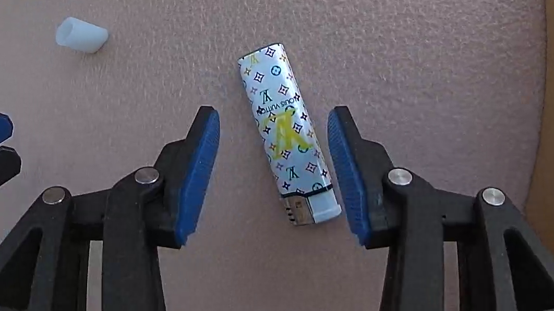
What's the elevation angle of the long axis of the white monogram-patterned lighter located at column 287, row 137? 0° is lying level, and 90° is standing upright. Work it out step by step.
Ends: upper column 258, row 48; lower column 318, row 224
Axis, lower to upper (right, down, forward): x=-0.31, y=-0.95, z=-0.03
Up: x=-0.28, y=0.12, z=-0.95
Result: 0°
